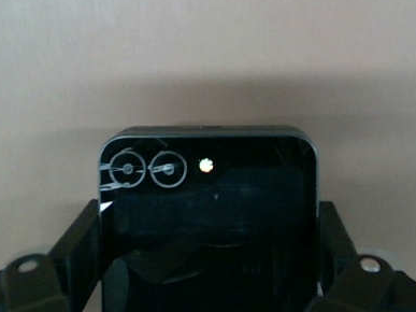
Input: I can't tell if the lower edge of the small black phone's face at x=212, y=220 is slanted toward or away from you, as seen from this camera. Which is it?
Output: Away from me.
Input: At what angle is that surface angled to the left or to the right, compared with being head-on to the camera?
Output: 2 degrees to the left.
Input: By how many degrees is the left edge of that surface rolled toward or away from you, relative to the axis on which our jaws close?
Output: 2 degrees toward me.
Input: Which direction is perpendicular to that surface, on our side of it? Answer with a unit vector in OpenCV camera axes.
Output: x=-0.04, y=0.20, z=-0.98
